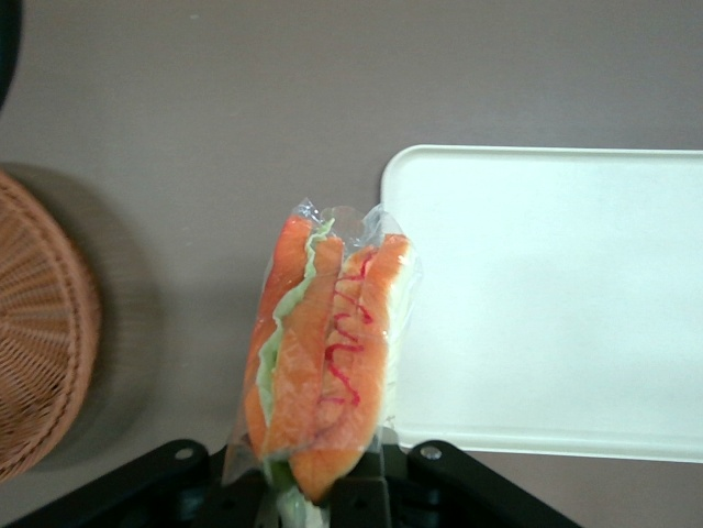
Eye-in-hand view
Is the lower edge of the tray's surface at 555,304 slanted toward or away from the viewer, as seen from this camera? Away.
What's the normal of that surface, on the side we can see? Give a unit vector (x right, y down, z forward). x=-0.06, y=0.08, z=-0.99
